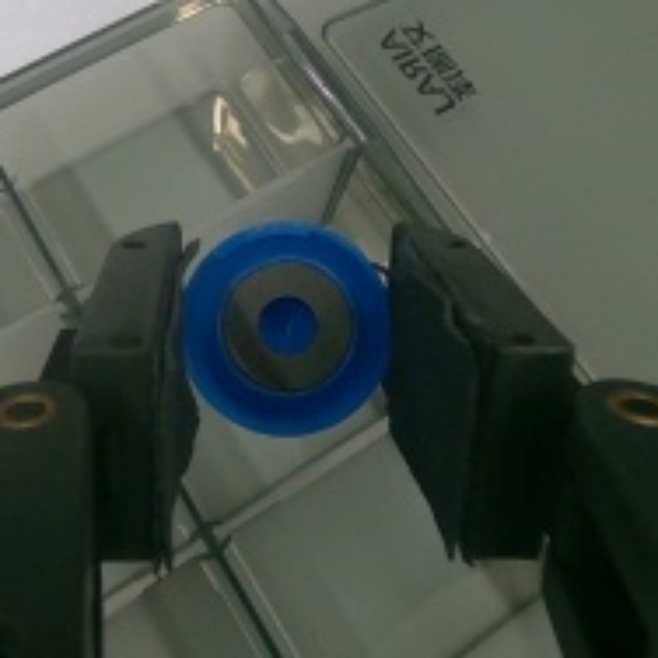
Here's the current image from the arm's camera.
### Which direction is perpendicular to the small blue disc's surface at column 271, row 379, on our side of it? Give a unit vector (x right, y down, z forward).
x=0.17, y=0.16, z=-0.97

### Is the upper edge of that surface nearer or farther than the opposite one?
nearer

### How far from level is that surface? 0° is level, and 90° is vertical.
24 degrees

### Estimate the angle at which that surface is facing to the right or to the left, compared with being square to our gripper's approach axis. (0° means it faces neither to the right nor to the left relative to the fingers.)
to the right by 1 degree

